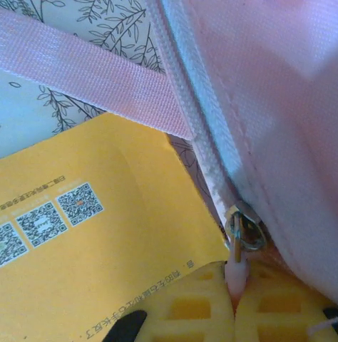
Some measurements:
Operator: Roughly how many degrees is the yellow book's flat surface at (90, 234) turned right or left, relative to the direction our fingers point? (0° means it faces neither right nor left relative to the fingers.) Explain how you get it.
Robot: Normal (right, down, forward): (0.14, -0.06, -0.99)
Fingers: (0.19, -0.42, 0.89)
Result: 23° right
